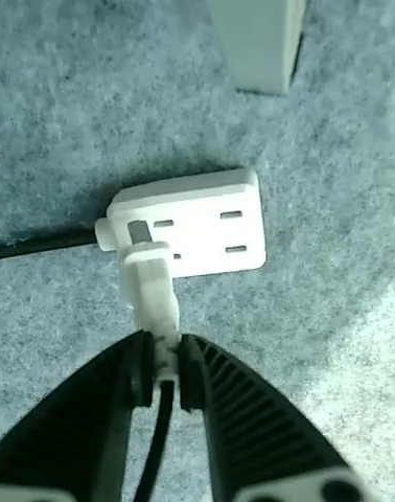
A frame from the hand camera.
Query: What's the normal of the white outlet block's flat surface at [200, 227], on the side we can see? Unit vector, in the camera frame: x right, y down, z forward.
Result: [-0.06, 0.49, -0.87]
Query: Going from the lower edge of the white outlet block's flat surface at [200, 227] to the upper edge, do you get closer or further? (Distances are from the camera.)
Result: closer
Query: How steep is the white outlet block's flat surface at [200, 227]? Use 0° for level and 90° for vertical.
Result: 4°
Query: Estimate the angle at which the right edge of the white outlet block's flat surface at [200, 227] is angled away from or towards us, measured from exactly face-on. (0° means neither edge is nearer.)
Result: 4° towards us
